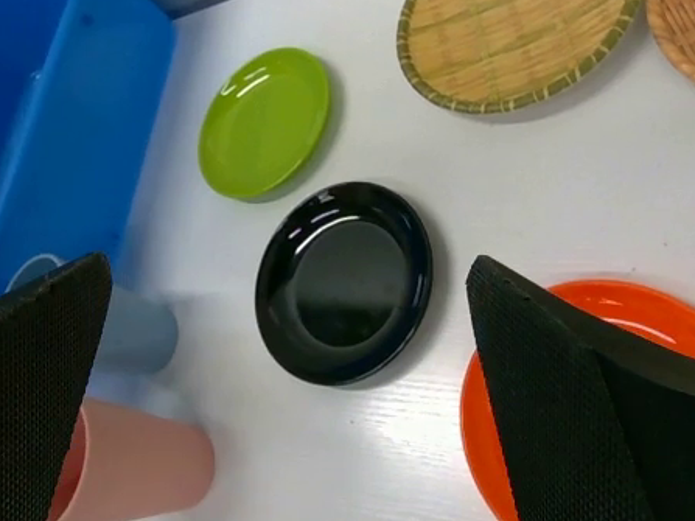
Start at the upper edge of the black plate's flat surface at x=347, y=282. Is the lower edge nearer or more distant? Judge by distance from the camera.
Nearer.
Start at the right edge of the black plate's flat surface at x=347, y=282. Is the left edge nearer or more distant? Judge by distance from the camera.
More distant.
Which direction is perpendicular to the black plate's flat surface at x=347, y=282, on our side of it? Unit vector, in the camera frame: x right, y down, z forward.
x=-0.53, y=-0.29, z=-0.80
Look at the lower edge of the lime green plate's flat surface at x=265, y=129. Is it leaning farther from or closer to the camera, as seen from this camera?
Closer to the camera.
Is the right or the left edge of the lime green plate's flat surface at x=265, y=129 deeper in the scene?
The left edge.
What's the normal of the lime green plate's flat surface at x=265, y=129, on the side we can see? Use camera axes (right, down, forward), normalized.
x=-0.51, y=-0.27, z=-0.82
